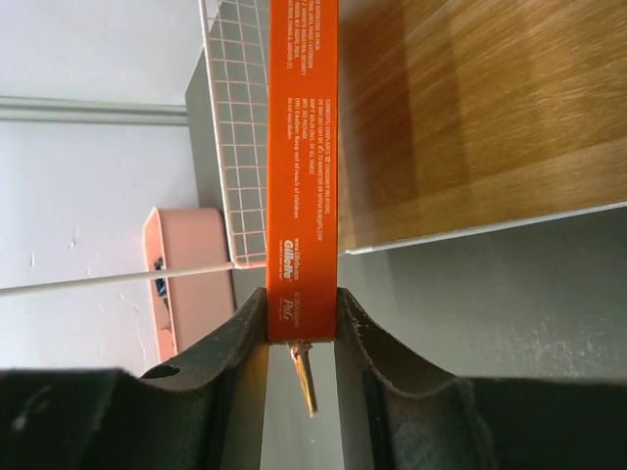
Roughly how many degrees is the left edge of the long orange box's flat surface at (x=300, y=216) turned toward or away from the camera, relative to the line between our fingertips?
Toward by 3 deg
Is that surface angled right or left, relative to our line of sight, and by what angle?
Right by 2 deg
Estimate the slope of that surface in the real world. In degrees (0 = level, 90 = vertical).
66 deg
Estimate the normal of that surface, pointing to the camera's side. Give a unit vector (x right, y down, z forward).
x=0.07, y=0.00, z=-1.00
